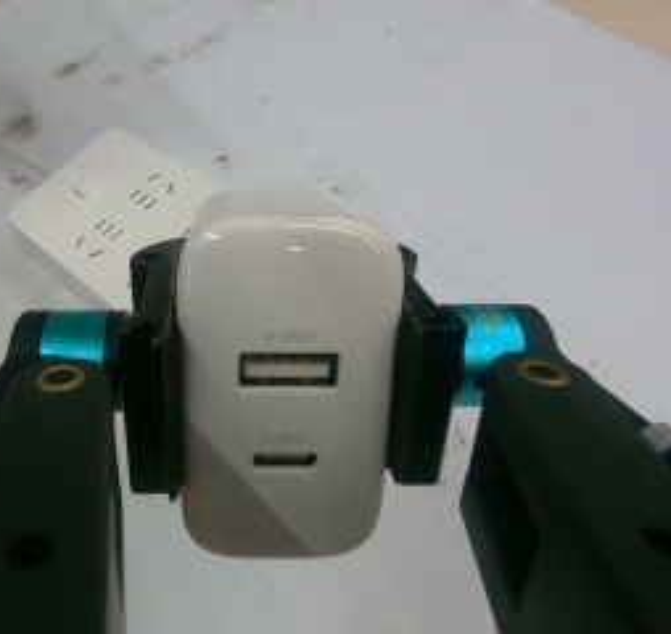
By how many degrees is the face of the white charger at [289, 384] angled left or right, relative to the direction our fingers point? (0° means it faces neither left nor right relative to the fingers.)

left by 2°

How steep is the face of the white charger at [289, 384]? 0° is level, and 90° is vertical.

48°

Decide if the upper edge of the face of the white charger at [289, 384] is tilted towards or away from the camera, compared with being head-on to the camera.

towards the camera

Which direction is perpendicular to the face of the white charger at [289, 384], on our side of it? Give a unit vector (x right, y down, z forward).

[0.16, 0.28, -0.95]

